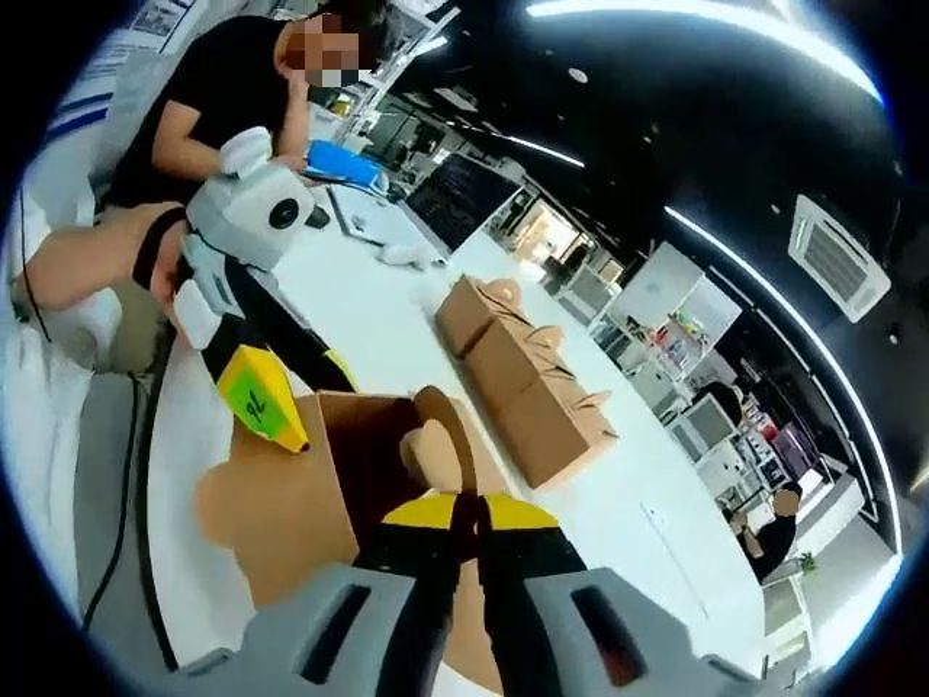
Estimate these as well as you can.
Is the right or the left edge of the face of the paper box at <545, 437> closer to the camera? The right edge.
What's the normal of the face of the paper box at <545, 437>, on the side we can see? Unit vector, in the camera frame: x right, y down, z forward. (-0.73, -0.15, -0.66)
